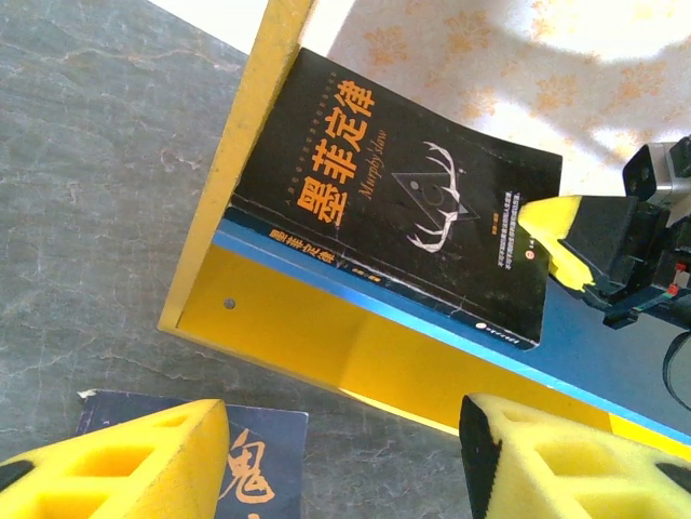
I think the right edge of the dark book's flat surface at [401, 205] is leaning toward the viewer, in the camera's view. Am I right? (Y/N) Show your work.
Normal (right, down, forward): [0.39, -0.35, -0.85]
Result: N
